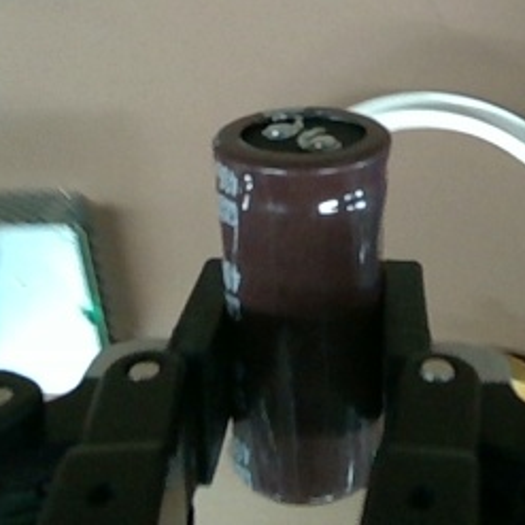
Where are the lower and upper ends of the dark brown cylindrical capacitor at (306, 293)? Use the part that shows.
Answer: (309, 503) and (304, 109)
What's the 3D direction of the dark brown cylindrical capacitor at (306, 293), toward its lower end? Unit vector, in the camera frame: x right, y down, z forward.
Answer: x=0.03, y=0.92, z=0.40
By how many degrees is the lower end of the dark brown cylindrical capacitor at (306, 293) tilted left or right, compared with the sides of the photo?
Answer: right by 1 degree
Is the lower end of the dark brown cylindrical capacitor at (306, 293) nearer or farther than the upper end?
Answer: farther
